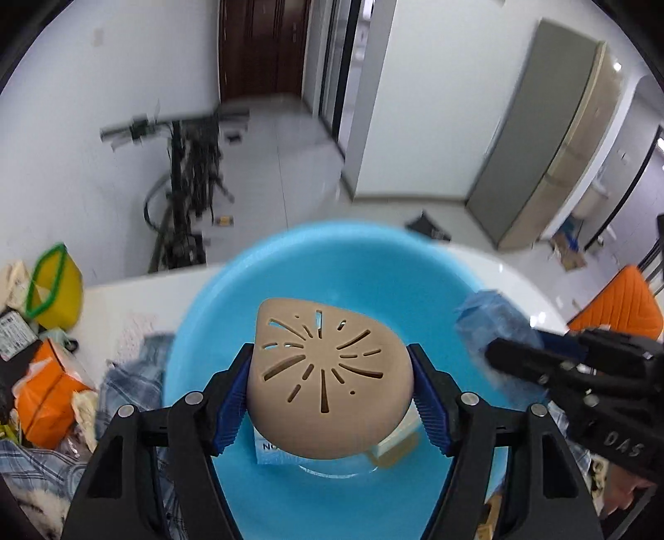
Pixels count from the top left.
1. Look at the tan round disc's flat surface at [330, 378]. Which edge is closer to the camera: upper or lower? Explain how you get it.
Normal (right, down, forward): (0.08, -0.82, -0.57)
Result: The lower edge.
